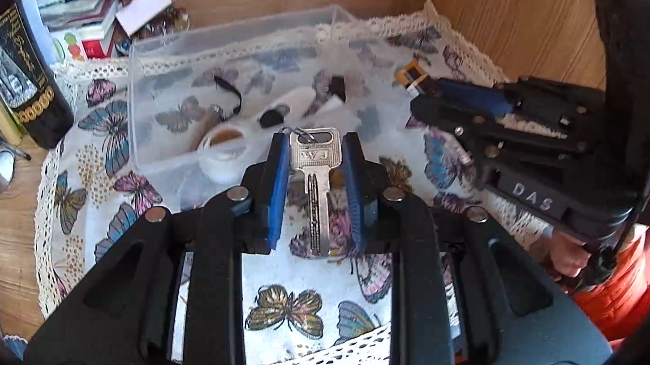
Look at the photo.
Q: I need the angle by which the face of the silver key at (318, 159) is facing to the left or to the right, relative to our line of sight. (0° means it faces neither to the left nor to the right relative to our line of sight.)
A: 4° right
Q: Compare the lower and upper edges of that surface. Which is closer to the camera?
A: lower
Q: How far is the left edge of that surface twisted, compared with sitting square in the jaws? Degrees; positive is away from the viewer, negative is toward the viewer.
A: -3
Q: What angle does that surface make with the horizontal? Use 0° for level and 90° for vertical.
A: 24°
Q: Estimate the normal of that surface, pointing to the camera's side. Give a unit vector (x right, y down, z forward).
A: [0.10, -0.08, -0.99]
